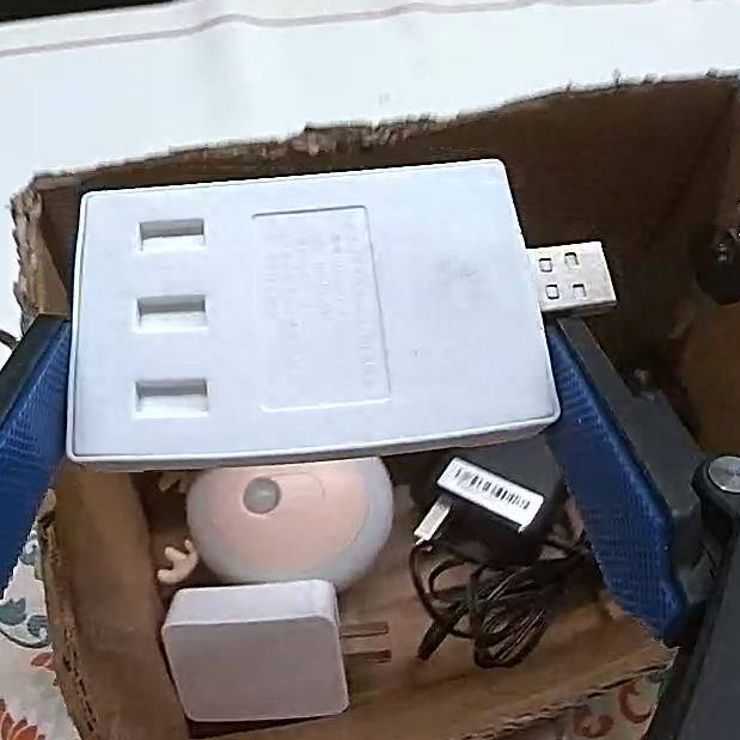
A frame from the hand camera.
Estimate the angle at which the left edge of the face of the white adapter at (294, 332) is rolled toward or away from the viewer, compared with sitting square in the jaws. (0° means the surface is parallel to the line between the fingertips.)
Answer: away by 3°
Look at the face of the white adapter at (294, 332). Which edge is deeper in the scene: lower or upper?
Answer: upper
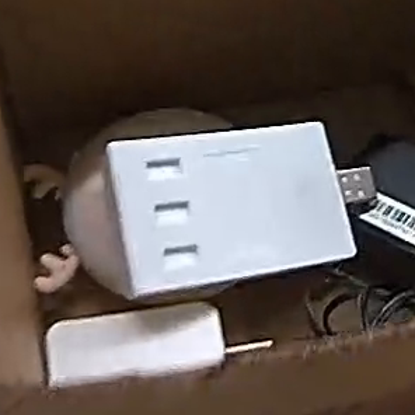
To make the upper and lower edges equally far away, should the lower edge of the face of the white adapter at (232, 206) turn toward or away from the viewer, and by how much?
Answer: turn it away from the viewer by 13°
